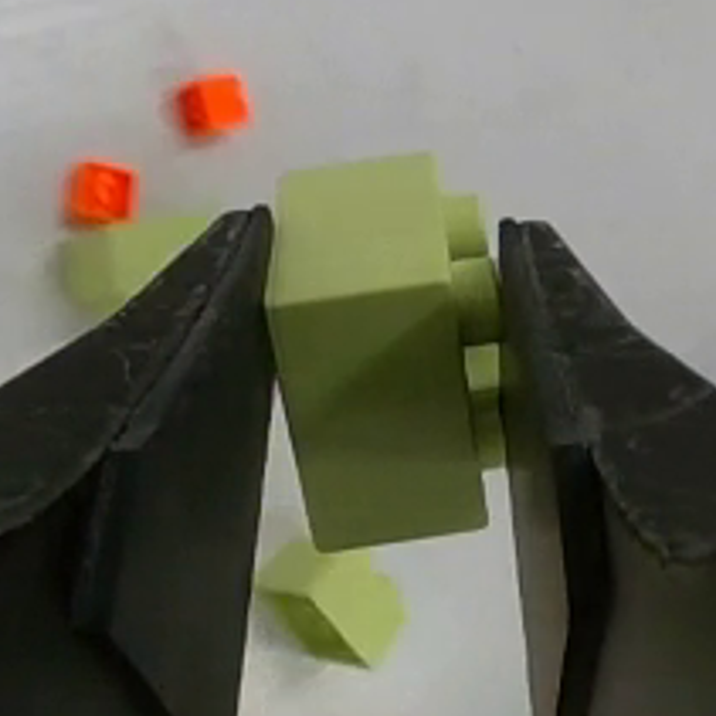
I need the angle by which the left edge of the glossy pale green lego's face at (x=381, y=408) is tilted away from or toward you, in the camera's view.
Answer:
toward by 3 degrees
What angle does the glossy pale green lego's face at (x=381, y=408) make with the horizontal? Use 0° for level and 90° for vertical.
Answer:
48 degrees
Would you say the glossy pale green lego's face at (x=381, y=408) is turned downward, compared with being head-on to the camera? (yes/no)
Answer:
yes
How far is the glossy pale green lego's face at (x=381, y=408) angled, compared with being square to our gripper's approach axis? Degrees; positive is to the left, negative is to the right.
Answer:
-5
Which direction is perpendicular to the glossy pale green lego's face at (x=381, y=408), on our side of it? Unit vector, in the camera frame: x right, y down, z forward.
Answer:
(0.03, 0.55, -0.83)
